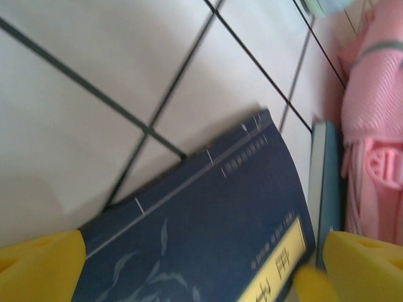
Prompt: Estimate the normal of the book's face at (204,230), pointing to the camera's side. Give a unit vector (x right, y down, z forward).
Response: (0.62, -0.13, -0.77)

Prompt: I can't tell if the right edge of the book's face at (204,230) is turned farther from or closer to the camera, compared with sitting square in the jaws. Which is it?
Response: farther

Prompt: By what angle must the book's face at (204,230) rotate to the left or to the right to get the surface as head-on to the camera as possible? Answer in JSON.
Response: {"turn": "left", "degrees": 39}

